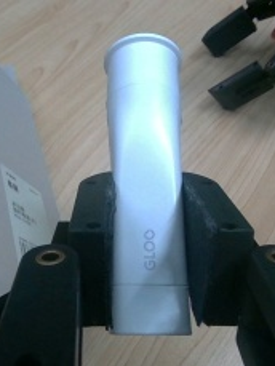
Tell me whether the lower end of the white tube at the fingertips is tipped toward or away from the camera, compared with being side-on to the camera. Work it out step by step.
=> Ends: lower [151, 333]; upper [143, 34]
Axis, upper to lower (right, down, forward): (0.02, 0.94, -0.33)
Result: toward
